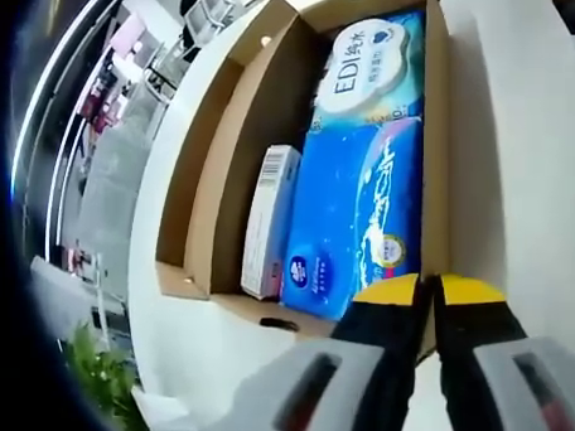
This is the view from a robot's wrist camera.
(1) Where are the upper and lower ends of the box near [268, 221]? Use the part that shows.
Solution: [285, 144] and [259, 299]
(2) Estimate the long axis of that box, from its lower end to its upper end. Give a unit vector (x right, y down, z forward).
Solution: (0.19, -0.97, 0.12)
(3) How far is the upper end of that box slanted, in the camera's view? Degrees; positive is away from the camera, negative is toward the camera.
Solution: 5
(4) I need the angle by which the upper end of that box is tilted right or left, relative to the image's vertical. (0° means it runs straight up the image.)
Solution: right by 9 degrees
